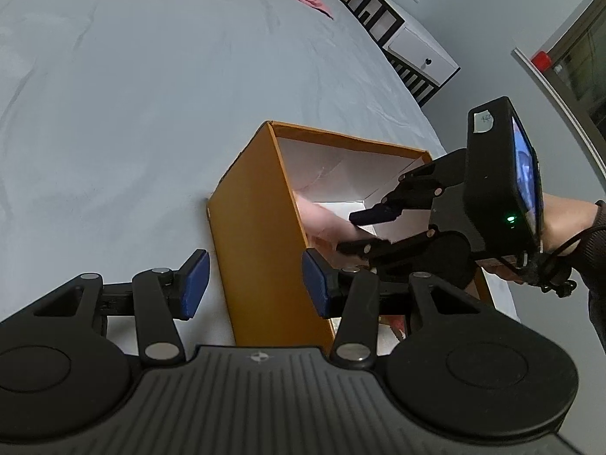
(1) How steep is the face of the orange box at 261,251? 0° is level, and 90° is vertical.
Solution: 89°.
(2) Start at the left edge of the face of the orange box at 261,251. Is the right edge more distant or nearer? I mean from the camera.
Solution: Nearer.
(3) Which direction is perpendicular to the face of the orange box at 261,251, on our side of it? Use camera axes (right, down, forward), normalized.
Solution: x=-0.78, y=0.03, z=-0.63
